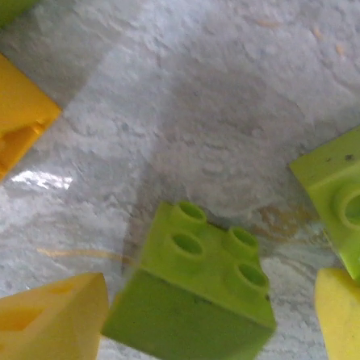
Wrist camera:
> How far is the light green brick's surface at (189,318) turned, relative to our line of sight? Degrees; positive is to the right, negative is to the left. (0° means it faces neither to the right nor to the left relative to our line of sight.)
-3
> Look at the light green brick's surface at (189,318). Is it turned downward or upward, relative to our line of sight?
Down
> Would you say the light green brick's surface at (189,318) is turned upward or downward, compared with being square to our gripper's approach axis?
Up
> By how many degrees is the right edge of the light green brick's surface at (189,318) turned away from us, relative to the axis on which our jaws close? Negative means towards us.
0
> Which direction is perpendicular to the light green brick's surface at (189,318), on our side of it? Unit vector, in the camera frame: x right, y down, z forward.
[-0.08, 0.33, -0.94]
